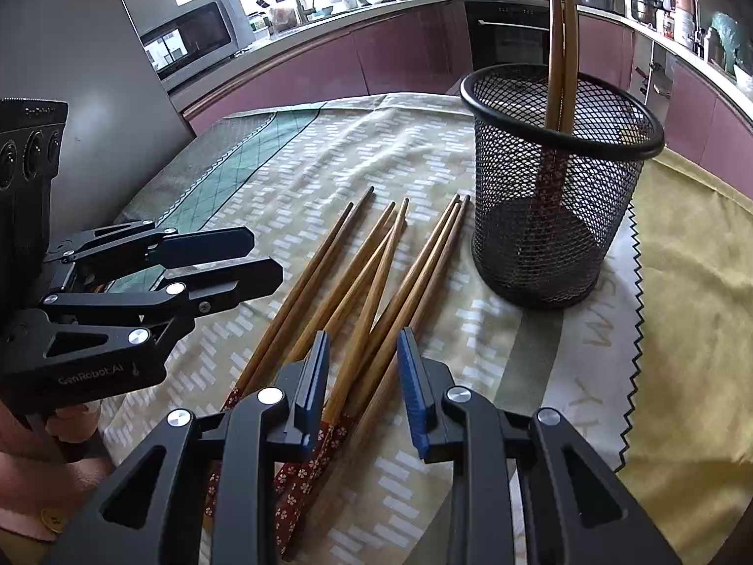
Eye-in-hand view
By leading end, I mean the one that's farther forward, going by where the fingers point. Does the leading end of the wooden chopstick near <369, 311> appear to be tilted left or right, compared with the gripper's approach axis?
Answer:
Right
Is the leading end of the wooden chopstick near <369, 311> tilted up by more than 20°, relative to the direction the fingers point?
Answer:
Yes
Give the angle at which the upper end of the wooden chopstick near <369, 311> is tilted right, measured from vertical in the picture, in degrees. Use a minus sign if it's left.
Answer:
19
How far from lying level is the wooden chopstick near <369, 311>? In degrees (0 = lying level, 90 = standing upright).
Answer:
3°
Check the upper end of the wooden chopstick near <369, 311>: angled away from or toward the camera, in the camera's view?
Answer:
Away
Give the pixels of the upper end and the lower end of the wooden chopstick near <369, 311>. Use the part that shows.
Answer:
<407, 197> and <328, 423>
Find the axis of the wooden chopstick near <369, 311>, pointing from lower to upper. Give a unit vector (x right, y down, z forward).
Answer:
x=0.27, y=-0.79, z=0.55
